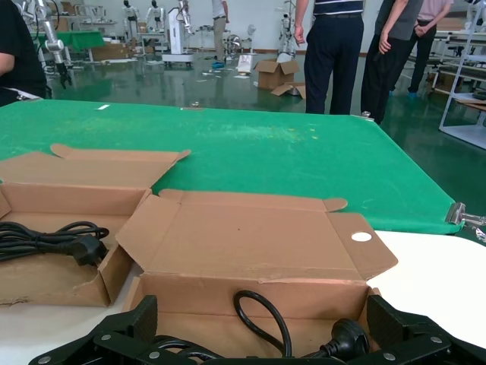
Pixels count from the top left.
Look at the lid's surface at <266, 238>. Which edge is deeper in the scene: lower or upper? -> The upper edge.
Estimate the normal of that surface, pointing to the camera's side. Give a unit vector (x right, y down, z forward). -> [0.04, -0.93, -0.37]
